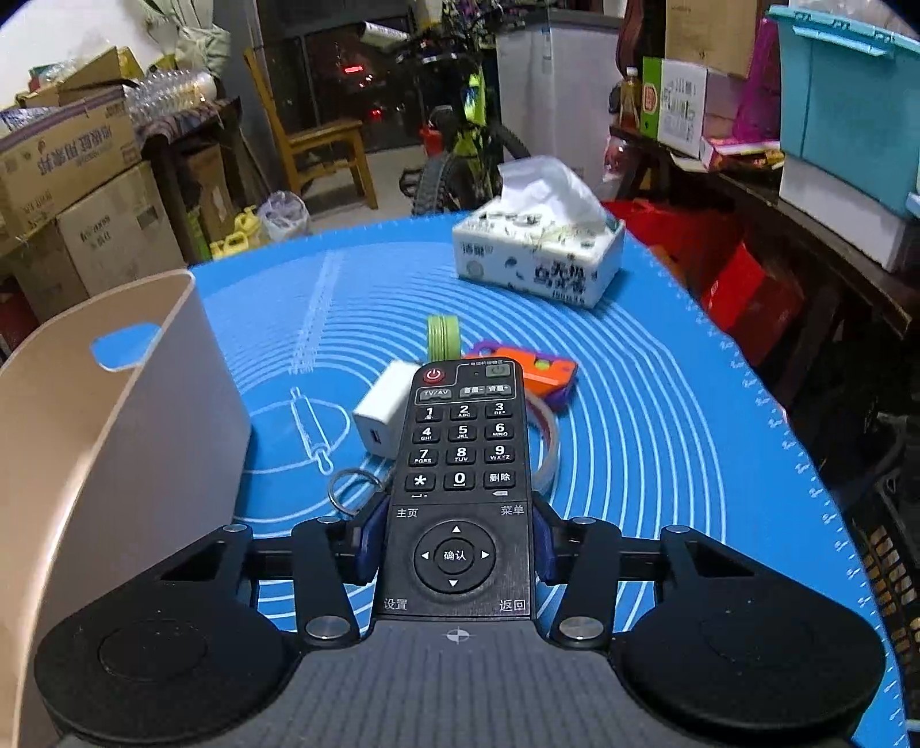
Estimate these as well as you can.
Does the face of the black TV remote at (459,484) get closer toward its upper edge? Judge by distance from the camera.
No
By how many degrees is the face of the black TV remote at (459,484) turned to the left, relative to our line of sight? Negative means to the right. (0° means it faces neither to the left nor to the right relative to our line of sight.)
9
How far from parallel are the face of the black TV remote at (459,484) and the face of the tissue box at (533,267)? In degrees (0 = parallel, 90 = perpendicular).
86°
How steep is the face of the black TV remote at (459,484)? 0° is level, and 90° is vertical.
7°
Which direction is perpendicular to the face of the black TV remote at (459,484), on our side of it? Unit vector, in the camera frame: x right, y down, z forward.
[-0.13, -0.81, -0.57]
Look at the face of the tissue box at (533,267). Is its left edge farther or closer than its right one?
Farther
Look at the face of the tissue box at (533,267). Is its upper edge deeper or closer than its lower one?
Closer
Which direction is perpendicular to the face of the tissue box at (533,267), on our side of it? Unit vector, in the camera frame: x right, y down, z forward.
[-0.55, 0.59, -0.60]
